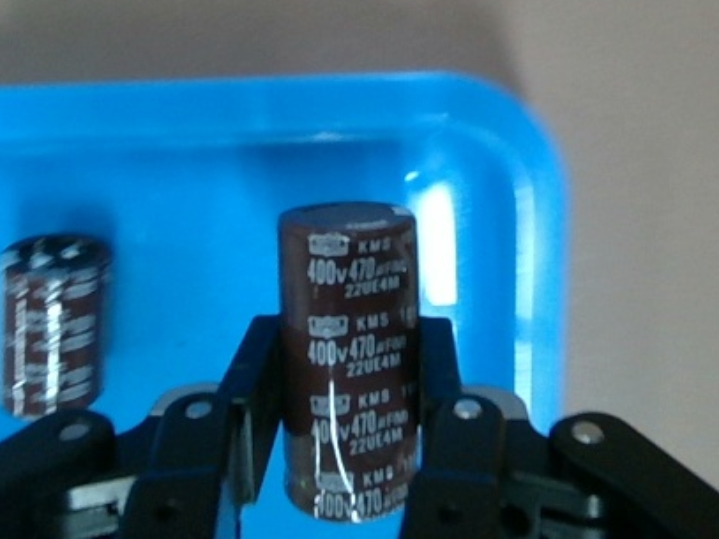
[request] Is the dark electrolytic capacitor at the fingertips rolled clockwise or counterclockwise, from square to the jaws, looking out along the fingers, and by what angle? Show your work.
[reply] Ends: upper 352,202; lower 350,522
Axis, lower to upper (right, down, forward): [0.00, -0.96, -0.28]
Fingers: [0.05, -0.29, 0.95]
Result: clockwise by 2 deg
